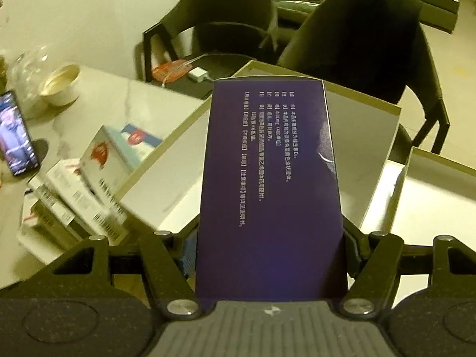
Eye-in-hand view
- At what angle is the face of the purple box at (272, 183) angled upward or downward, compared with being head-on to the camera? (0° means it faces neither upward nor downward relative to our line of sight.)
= Up by 21 degrees
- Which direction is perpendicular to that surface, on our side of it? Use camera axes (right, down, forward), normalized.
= [-0.09, -0.38, -0.92]
